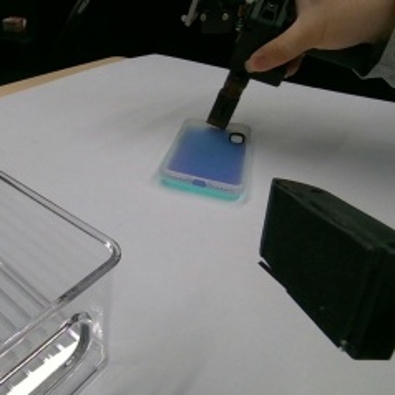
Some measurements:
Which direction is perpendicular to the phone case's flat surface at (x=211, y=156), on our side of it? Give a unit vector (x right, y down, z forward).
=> x=0.16, y=-0.82, z=-0.55
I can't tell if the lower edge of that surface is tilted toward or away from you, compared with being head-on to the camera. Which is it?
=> Toward.
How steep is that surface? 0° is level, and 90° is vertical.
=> 1°.
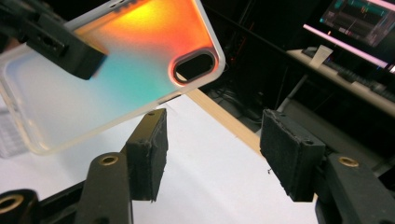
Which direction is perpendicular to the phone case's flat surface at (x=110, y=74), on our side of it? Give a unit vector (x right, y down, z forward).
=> x=-0.08, y=0.09, z=-0.99
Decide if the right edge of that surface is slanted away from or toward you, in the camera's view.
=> Toward.
